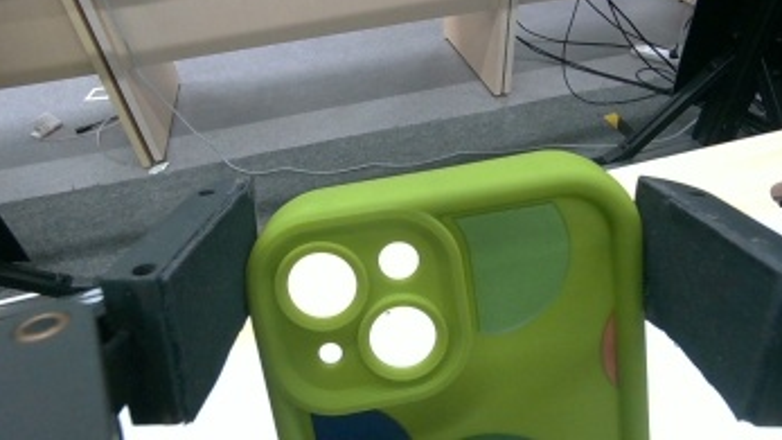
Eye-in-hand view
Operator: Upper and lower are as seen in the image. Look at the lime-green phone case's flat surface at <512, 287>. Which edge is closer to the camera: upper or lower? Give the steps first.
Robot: Normal (right, down, forward): (0.01, 0.26, -0.97)
Result: Upper
